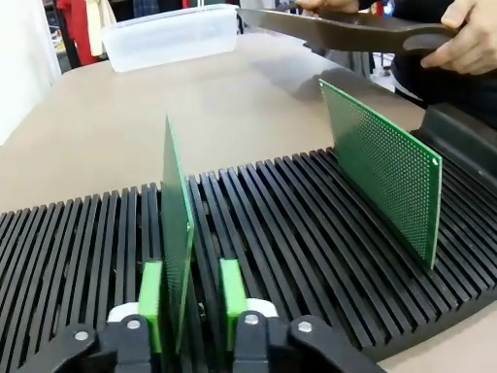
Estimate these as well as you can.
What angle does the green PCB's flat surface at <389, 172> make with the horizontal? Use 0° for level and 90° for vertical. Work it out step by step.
Normal (right, down, forward): (-0.91, 0.40, -0.04)
Up: (-0.05, -0.86, -0.51)
Result: 74°
